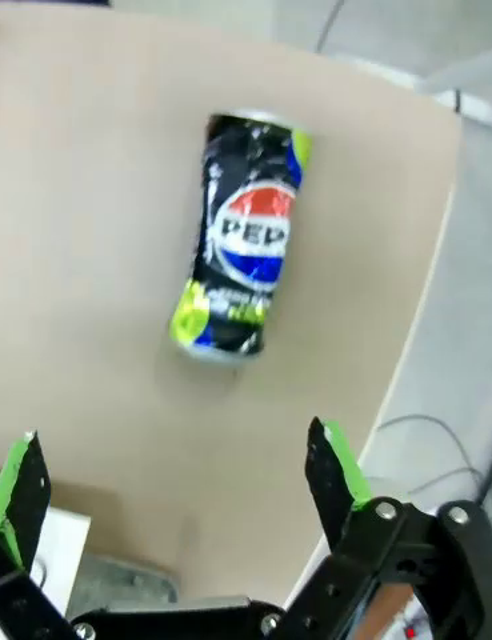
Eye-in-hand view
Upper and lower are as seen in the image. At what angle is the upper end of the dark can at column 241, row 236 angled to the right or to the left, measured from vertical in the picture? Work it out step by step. Ends: upper column 265, row 113; lower column 213, row 359
Result: 12 degrees to the right.
